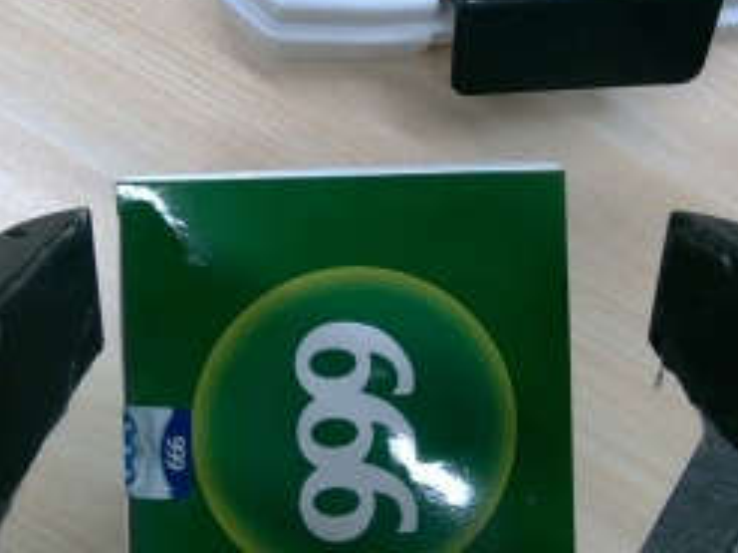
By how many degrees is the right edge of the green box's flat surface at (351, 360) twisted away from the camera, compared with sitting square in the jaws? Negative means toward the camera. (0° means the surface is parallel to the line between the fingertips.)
2
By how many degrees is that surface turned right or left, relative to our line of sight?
5° right.
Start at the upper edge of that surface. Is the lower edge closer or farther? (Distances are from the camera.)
Farther.
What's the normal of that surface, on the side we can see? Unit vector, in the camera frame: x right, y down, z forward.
x=0.11, y=0.14, z=-0.98
